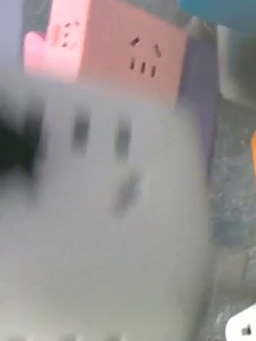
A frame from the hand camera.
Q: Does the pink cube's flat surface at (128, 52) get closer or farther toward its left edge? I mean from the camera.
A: Closer
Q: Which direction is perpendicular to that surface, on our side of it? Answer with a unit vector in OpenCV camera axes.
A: (0.39, 0.09, -0.92)
